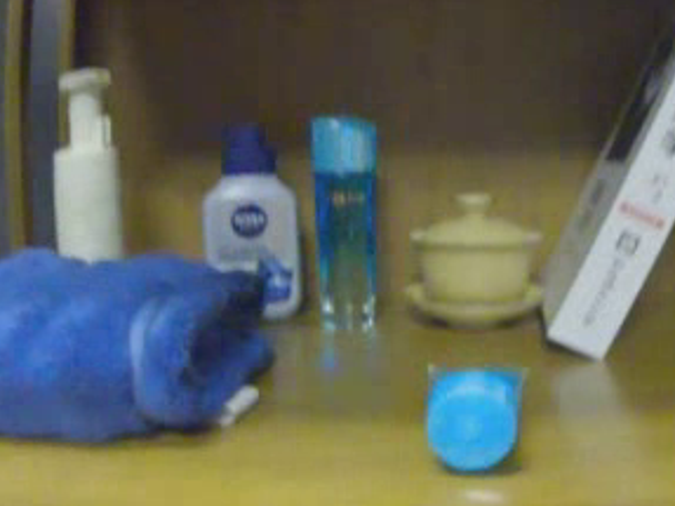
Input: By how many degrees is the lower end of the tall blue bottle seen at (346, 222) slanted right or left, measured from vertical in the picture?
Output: right by 2 degrees
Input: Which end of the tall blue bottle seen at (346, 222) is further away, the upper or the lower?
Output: the lower end
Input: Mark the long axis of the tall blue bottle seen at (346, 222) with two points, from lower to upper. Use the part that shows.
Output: (350, 329) and (343, 115)
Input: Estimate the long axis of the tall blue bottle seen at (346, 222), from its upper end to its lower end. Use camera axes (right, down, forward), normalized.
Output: [0.04, 0.97, 0.22]
